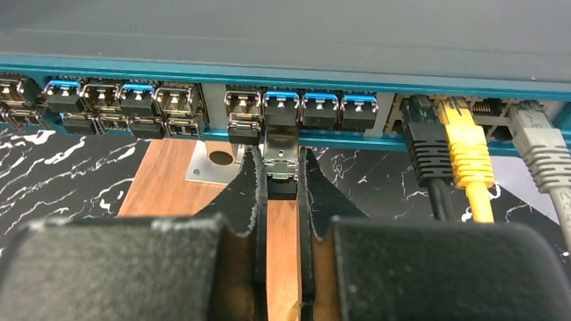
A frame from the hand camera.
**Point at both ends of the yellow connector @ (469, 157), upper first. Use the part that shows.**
(454, 96) and (485, 222)

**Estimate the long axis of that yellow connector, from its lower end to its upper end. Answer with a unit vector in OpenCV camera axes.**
(0.05, -0.91, 0.41)

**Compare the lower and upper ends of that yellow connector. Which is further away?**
The upper end

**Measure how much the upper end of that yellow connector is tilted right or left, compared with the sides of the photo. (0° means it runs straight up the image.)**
14° left

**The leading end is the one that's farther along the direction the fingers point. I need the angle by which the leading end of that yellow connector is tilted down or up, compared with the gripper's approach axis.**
8° up

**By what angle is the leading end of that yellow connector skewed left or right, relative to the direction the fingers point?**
3° right

